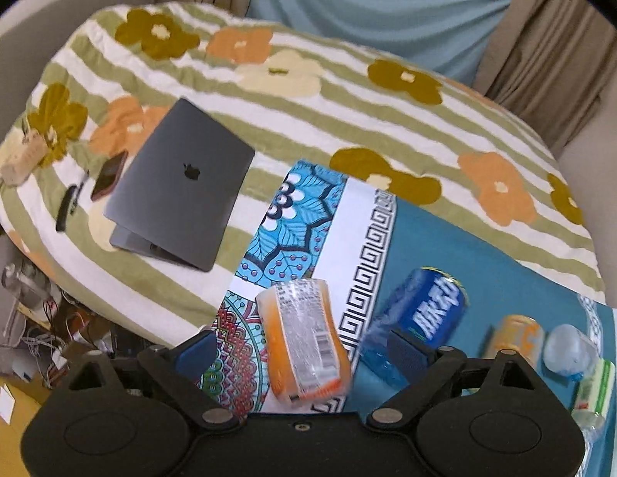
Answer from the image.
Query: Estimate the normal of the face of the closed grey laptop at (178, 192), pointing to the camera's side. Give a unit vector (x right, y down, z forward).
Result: [0.75, -0.21, -0.63]
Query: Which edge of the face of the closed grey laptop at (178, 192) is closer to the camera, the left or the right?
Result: The left edge
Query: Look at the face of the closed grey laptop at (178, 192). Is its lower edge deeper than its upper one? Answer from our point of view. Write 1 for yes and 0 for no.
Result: 0
